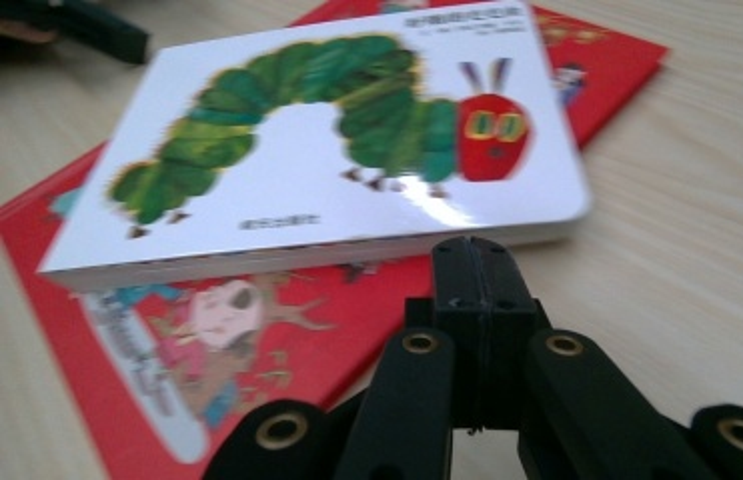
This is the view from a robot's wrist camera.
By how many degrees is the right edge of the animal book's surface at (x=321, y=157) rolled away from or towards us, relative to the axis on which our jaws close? 8 degrees towards
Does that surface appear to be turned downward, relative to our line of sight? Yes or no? no
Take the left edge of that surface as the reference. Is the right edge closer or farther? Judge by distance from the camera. closer
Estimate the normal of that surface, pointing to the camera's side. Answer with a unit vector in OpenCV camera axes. [-0.22, -0.55, -0.81]
